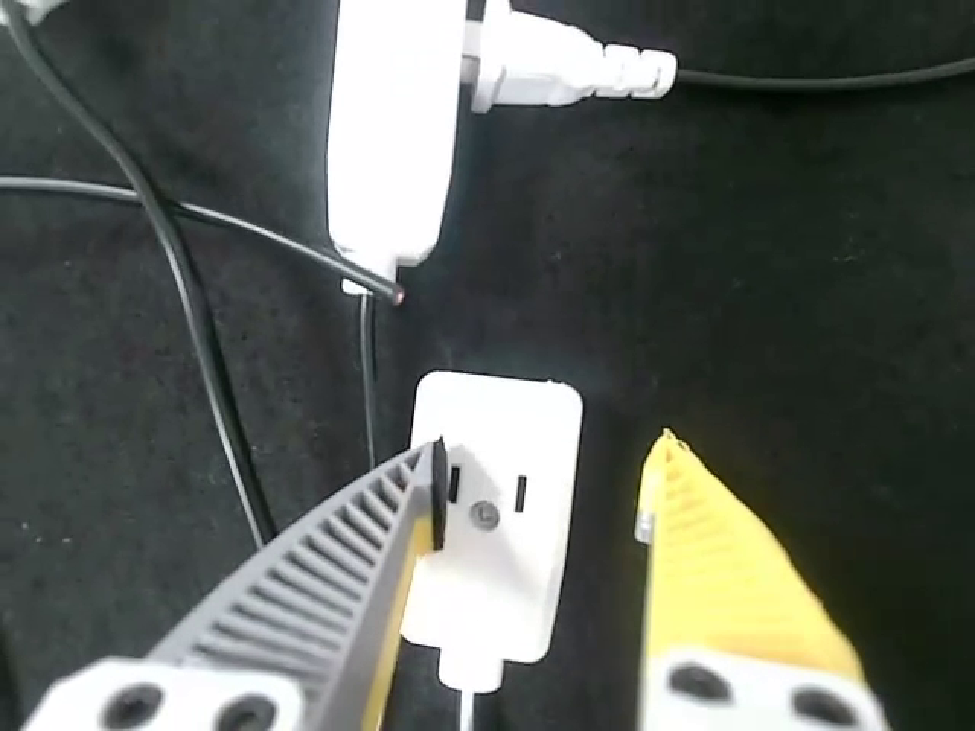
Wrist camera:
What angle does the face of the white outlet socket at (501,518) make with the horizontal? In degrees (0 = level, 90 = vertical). 4 degrees
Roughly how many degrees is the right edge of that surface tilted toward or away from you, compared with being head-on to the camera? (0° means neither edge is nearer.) 5 degrees toward
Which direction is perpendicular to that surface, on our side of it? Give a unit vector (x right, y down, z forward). (-0.11, -0.04, -0.99)
